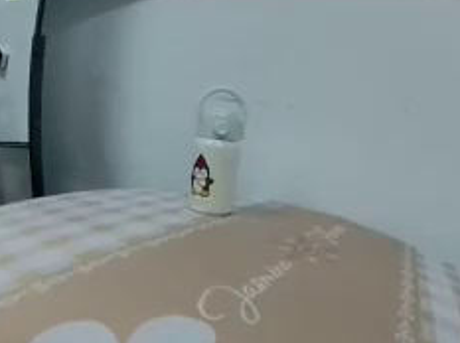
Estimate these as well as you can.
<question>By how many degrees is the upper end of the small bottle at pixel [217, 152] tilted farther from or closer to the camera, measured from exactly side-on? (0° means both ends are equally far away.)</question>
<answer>4° farther</answer>
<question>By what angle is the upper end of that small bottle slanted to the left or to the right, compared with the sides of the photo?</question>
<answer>6° right</answer>
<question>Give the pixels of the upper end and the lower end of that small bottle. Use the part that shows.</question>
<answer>[225, 89] and [211, 213]</answer>
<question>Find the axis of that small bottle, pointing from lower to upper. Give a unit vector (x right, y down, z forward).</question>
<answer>x=0.12, y=-0.99, z=0.01</answer>
